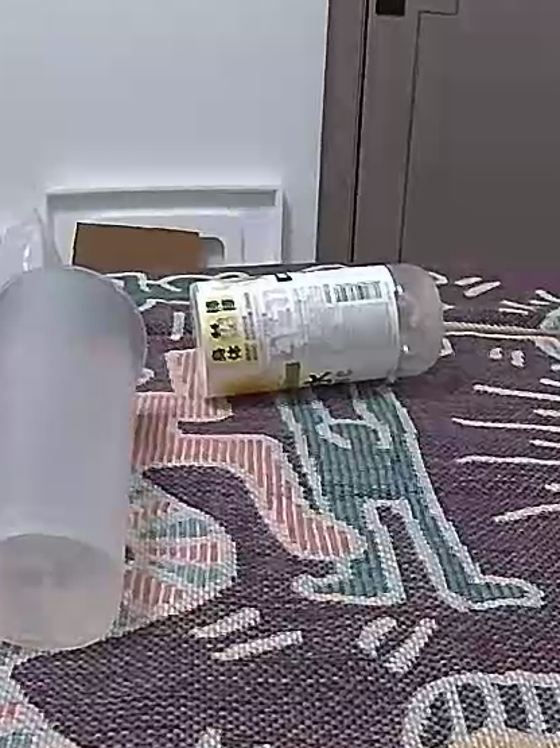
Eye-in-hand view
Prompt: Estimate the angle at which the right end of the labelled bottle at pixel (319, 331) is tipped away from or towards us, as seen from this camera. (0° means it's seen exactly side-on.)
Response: 12 deg away from us

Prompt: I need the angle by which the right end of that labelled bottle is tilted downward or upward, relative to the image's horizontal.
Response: 5 deg upward

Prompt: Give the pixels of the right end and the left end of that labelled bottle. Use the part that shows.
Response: (443, 321) and (195, 342)

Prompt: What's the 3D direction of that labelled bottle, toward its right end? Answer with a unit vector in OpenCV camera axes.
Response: [0.98, -0.09, 0.16]

